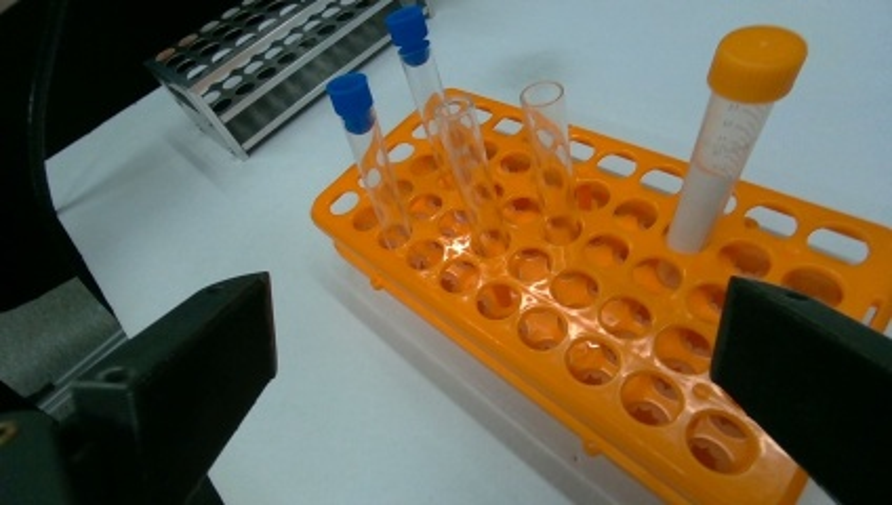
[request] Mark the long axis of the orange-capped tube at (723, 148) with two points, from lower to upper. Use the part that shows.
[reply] (681, 252) and (772, 26)
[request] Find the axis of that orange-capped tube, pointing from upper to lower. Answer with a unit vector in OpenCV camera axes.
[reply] x=0.19, y=0.55, z=0.81
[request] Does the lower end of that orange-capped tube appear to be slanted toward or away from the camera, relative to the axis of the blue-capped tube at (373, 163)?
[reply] Away
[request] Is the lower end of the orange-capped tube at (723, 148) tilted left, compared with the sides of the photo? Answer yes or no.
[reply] Yes
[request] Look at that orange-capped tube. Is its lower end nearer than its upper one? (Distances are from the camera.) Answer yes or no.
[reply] No
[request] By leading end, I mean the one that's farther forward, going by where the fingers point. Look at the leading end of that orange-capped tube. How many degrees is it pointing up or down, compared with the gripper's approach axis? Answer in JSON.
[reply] {"direction": "down", "degrees": 51}
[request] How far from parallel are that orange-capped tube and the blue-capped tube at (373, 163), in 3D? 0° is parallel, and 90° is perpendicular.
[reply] 10°
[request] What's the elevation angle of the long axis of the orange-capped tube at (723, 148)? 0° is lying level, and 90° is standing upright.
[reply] 85°
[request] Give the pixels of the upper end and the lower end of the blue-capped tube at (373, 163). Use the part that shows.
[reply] (343, 75) and (401, 245)
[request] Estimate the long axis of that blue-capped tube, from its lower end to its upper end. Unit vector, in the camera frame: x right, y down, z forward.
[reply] x=-0.17, y=-0.69, z=-0.70
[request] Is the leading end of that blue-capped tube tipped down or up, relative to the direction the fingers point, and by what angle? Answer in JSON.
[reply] {"direction": "down", "degrees": 62}
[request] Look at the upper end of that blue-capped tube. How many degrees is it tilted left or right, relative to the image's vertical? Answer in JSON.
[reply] {"direction": "left", "degrees": 19}
